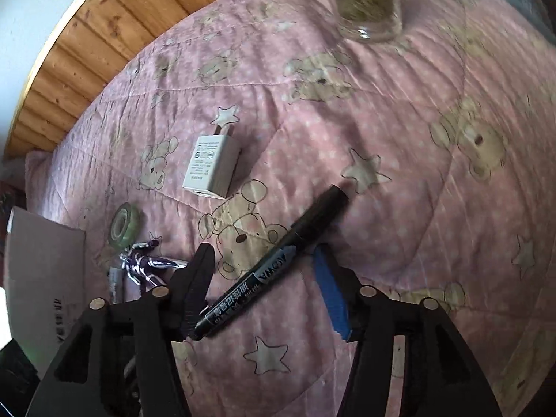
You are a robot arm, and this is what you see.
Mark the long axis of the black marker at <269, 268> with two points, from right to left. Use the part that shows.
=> <342, 190> and <189, 337>
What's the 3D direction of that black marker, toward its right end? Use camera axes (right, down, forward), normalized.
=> (0.68, -0.73, -0.05)
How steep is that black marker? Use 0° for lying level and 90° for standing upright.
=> 1 deg
